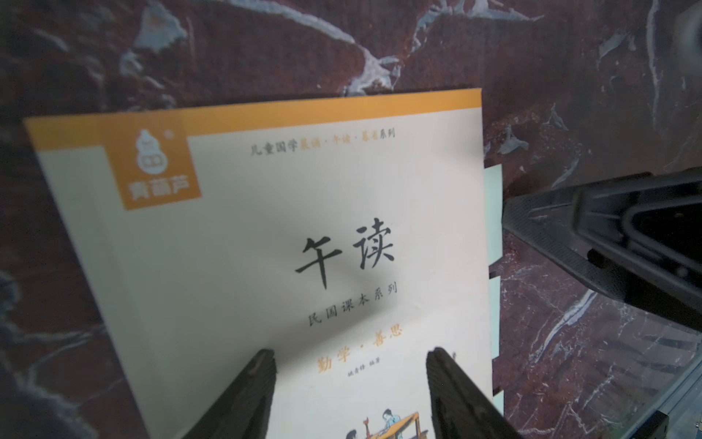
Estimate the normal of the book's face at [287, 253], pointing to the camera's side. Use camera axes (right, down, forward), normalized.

x=0.39, y=0.14, z=-0.91

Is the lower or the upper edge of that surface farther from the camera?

lower

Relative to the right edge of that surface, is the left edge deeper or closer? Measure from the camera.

closer

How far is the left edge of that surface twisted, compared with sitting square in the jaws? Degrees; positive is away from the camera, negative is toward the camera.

-23

